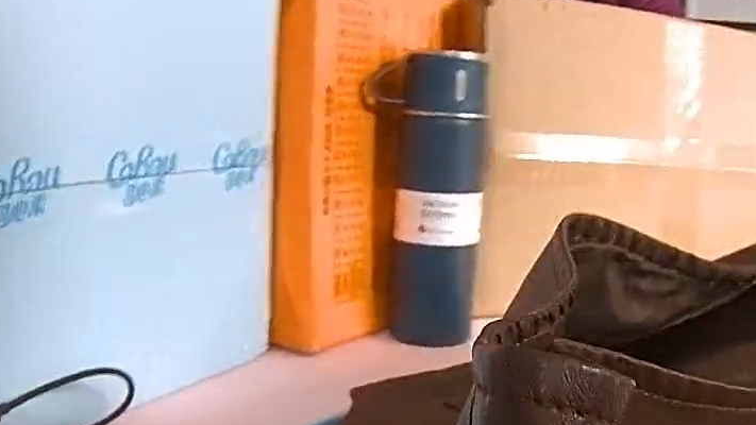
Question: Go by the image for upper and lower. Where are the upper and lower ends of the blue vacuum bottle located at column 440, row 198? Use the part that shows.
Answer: column 449, row 50 and column 432, row 346

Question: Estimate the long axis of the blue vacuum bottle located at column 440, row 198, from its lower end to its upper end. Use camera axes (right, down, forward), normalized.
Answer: x=0.04, y=-0.99, z=-0.14

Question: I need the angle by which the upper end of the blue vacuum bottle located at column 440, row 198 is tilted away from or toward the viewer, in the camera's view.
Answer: toward by 7 deg

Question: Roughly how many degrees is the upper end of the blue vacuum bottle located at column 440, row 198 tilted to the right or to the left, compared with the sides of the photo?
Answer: right by 3 deg

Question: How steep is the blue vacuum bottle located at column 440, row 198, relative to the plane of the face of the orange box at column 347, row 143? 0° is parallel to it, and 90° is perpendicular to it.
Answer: 3 deg

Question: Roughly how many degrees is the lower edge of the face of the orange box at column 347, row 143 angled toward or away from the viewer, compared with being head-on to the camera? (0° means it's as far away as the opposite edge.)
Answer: away by 2 deg

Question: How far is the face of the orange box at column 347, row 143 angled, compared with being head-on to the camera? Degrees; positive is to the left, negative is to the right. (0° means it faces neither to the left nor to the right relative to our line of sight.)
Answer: -52

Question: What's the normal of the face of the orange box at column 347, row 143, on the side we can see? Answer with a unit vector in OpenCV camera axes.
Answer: x=0.81, y=0.07, z=-0.58

